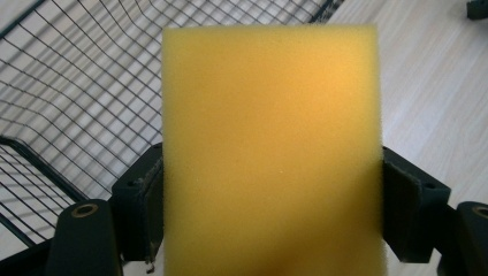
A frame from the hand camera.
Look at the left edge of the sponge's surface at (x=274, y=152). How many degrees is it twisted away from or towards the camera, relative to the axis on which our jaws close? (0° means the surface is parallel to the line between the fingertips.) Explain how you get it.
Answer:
Normal (right, down, forward): (0.01, 0.00, -1.00)
Line between the fingertips: (1.00, 0.00, 0.00)
Result: 0°
